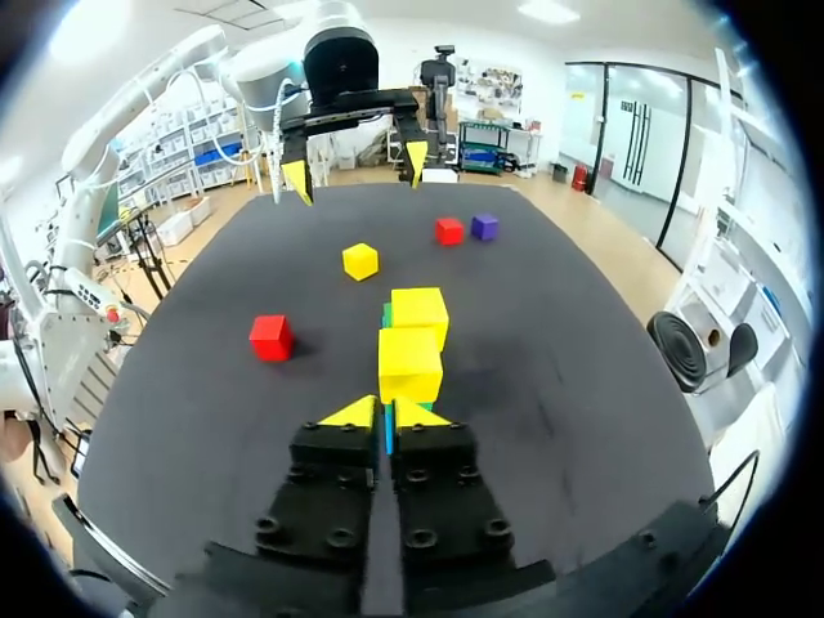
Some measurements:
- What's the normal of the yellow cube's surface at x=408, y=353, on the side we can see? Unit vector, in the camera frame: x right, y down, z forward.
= [0.03, -0.74, -0.67]
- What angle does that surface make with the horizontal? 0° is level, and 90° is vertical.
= 1°
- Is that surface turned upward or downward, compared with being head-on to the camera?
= Up
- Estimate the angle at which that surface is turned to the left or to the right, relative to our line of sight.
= Right by 2°
